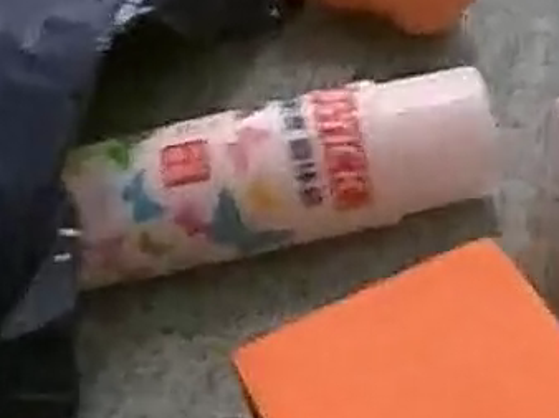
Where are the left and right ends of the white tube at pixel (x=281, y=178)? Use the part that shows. (x=67, y=230) and (x=496, y=127)
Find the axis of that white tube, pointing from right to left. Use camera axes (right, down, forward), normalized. [-0.97, 0.23, 0.04]
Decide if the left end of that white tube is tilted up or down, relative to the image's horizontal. down
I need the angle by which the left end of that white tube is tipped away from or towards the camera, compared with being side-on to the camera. away by 2 degrees
